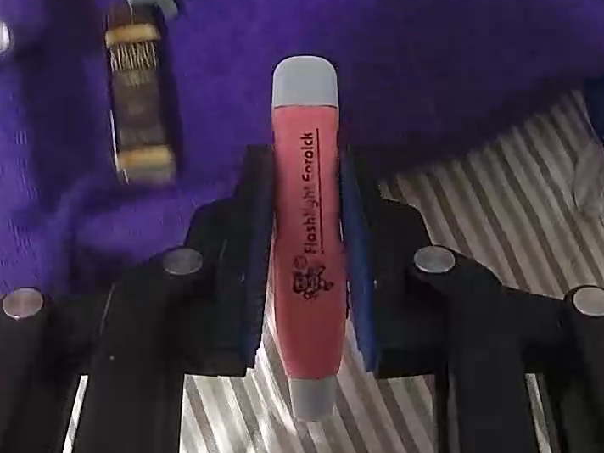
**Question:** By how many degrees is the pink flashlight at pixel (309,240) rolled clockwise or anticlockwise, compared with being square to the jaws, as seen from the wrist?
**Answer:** anticlockwise by 1°

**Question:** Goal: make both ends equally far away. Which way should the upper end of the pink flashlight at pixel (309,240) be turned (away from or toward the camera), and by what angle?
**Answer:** turn it toward the camera by 4°

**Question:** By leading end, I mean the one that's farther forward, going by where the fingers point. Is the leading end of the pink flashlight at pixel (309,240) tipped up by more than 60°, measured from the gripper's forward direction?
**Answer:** no

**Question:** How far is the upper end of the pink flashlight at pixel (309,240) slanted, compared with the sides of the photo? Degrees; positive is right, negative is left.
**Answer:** -1

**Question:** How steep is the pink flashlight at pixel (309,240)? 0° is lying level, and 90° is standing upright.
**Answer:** 7°

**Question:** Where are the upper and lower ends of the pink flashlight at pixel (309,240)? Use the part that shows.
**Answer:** (307,56) and (312,422)

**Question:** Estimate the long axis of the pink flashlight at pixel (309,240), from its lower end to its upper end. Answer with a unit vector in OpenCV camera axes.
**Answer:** [-0.01, -1.00, 0.08]

